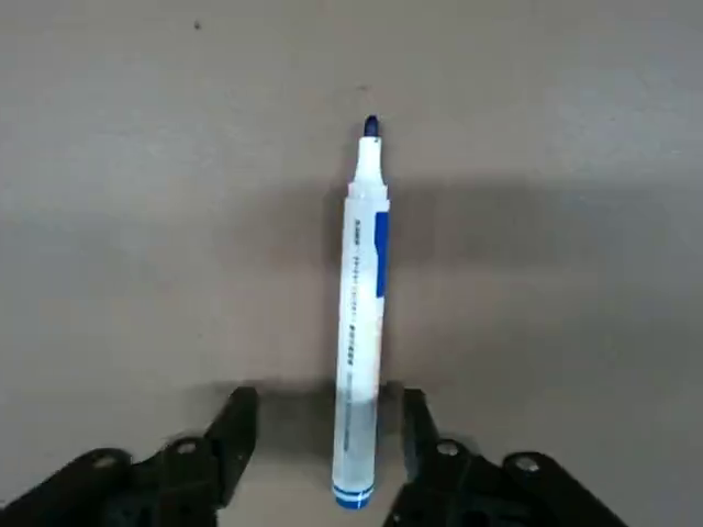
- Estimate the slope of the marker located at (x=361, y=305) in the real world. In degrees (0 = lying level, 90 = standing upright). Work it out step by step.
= Ends: lower (x=351, y=508); upper (x=370, y=115)
Axis, upper to lower (right, down, forward): [-0.04, 0.99, 0.12]
Up: [0.01, 0.15, -0.99]
Result: 2°.
